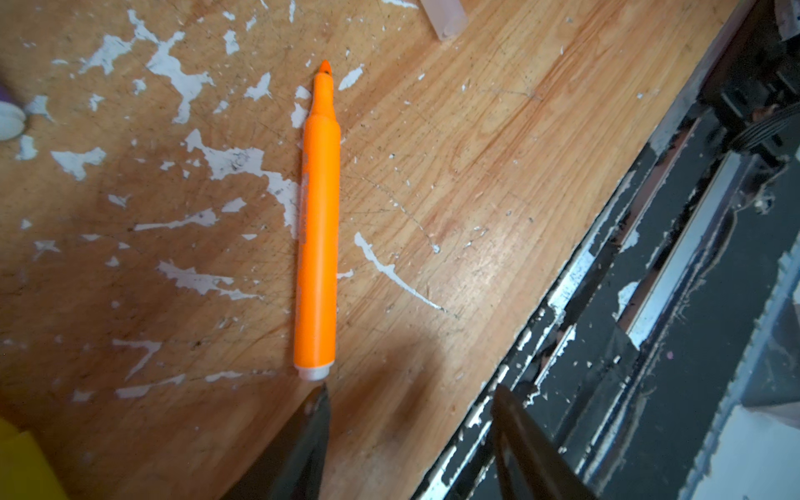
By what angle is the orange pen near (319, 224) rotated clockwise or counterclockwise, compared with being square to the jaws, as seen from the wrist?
clockwise by 1°
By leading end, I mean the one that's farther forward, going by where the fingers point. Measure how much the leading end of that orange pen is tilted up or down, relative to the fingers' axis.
up by 59°
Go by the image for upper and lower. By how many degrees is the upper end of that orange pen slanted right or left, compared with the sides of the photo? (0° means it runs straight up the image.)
right by 2°
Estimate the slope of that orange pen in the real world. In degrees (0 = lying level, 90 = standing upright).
1°
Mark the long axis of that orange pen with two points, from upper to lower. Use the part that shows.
(325, 60) and (313, 380)
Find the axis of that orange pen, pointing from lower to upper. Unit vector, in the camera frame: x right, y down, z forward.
[0.01, -1.00, 0.05]
